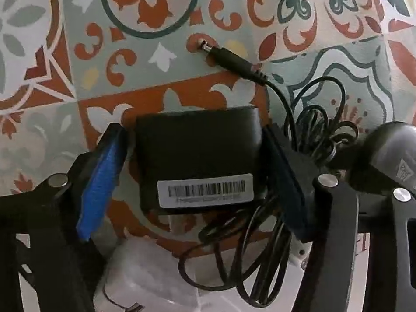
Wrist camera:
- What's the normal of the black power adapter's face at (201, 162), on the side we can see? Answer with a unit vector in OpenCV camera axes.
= (0.02, 0.08, -1.00)
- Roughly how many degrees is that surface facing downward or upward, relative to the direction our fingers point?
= upward by 31 degrees
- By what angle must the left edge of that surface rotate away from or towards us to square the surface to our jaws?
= turn it towards us by 3 degrees
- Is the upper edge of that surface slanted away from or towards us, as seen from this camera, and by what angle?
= towards us by 6 degrees
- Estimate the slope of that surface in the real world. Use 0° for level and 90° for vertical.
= 13 degrees
